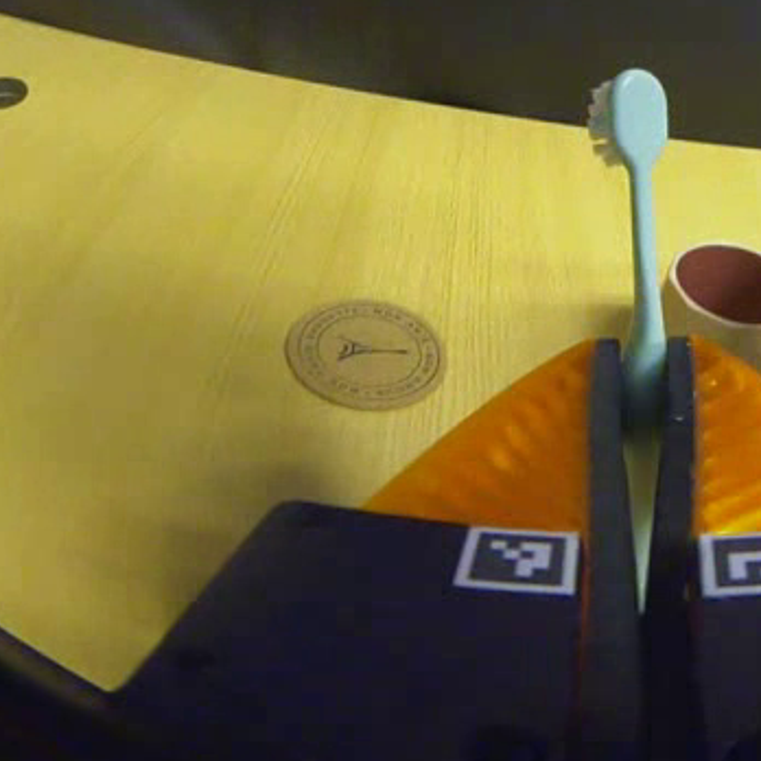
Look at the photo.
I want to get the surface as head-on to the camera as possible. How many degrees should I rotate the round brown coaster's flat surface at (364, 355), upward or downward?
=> Turn it 38° down.
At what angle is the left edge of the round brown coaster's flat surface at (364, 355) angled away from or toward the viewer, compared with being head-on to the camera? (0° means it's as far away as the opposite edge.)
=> 4° toward.
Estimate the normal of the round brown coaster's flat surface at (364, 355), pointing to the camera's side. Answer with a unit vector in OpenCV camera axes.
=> [0.06, -0.58, -0.81]
